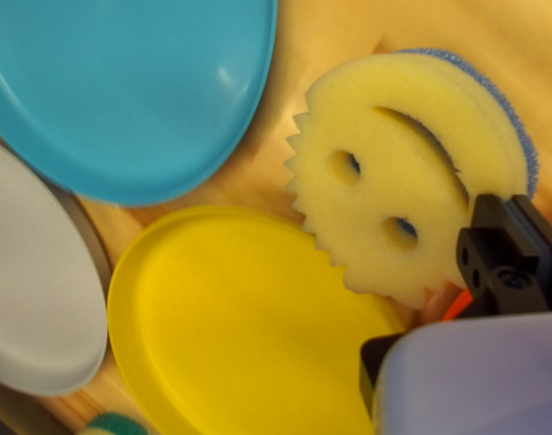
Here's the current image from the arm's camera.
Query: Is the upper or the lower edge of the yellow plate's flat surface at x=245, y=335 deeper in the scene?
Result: lower
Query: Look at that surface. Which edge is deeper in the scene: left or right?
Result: left
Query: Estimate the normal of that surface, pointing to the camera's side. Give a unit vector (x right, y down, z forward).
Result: (-0.40, 0.34, -0.85)
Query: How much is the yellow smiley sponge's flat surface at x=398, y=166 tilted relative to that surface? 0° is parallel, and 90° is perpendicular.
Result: 19°
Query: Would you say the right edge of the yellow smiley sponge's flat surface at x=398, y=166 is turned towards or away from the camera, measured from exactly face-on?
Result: towards
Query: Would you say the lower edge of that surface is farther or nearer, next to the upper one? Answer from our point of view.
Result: farther
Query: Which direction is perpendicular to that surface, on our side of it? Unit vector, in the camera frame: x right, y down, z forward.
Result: (-0.63, 0.43, -0.64)
